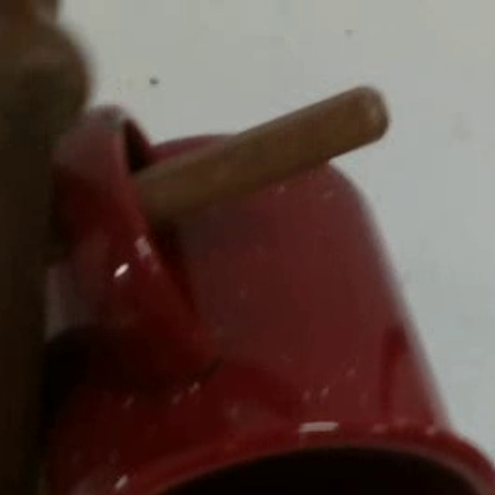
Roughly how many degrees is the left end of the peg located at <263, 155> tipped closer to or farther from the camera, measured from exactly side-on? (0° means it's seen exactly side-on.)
Farther by 5 degrees
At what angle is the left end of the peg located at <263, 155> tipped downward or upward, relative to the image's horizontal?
Down by 21 degrees
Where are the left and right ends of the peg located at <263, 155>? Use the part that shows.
<140, 202> and <388, 108>
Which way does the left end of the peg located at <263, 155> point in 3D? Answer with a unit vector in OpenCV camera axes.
(-0.93, 0.34, 0.13)
